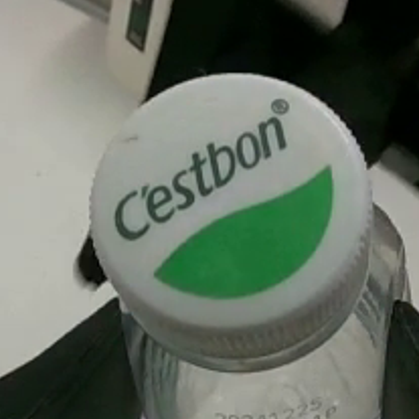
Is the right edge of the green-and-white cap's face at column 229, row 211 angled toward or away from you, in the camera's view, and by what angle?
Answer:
Toward by 7°.
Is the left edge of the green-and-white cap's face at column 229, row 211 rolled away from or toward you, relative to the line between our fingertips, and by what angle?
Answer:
Away by 2°.
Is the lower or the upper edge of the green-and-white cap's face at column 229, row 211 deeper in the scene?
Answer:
Upper.
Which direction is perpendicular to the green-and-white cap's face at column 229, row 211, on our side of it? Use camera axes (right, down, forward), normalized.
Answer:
[-0.14, -0.29, -0.95]
